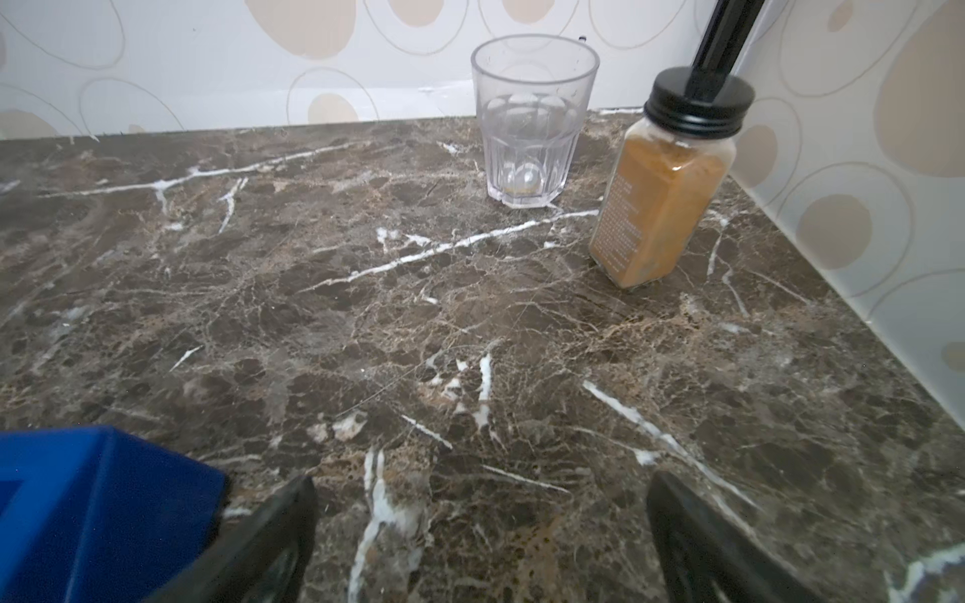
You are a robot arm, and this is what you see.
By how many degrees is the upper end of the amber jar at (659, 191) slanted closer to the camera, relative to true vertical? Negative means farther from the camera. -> -3
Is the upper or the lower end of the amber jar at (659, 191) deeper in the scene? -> The lower end.
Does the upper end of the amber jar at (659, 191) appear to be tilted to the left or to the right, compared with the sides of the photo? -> To the right.
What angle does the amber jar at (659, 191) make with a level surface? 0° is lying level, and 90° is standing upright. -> 87°.
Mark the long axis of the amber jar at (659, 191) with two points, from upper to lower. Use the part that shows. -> (711, 71) and (618, 286)
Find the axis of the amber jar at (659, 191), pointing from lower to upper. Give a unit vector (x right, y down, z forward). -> (0.02, -0.66, -0.75)
